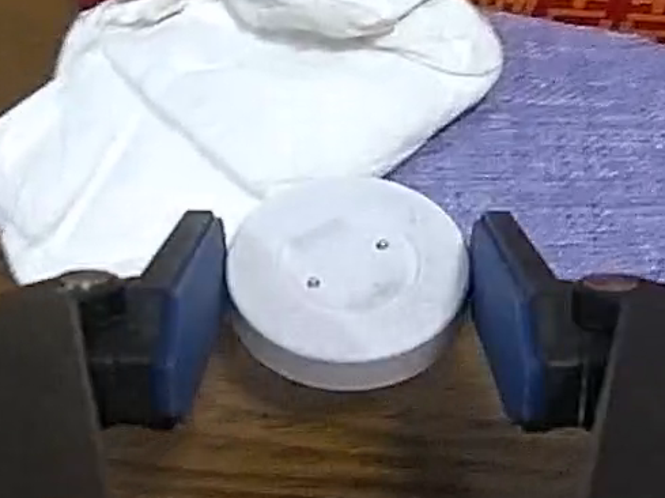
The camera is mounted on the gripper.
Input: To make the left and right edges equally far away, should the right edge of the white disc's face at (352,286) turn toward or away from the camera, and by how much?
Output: turn it away from the camera by 1 degree
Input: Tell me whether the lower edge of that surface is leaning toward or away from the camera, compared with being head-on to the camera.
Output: toward
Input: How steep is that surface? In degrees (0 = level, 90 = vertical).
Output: 7 degrees
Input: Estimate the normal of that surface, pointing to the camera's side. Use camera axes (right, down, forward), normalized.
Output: [-0.02, -0.66, -0.75]
